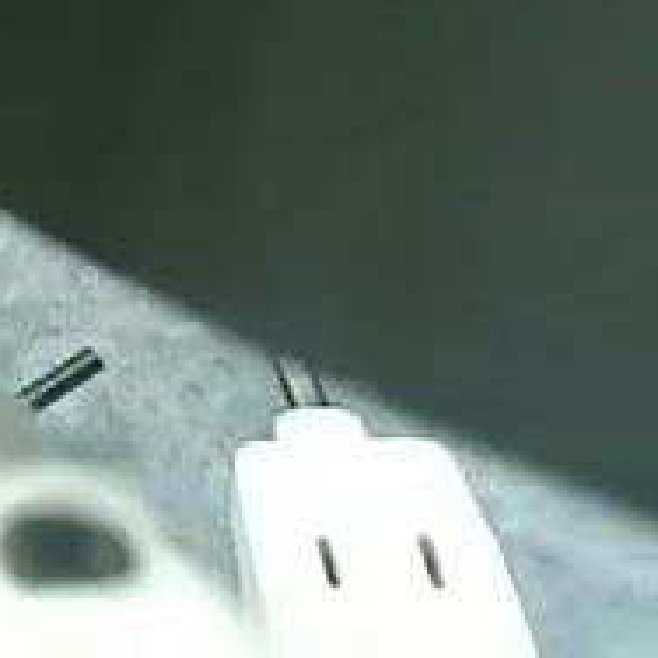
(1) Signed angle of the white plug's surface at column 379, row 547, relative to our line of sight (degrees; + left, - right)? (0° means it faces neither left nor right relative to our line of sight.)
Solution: -8
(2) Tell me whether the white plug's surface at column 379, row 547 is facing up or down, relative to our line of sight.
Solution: Up.
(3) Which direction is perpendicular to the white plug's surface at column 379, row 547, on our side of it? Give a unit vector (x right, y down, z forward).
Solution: x=0.09, y=-0.61, z=-0.79
